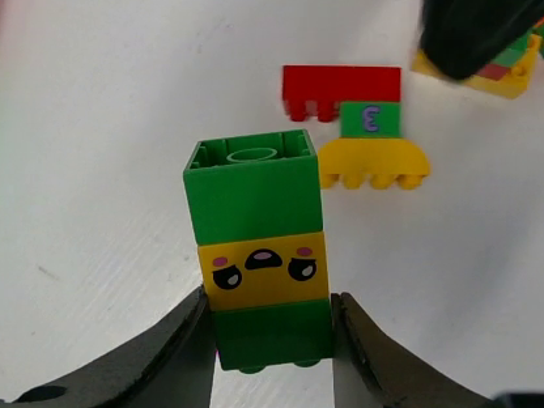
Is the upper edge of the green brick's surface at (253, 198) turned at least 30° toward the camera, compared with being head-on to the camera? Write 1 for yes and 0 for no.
0
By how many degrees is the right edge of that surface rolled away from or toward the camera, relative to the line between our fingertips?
3° away
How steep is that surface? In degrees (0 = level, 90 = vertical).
25°
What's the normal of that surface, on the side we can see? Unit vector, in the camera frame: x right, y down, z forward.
x=-0.01, y=0.31, z=-0.95
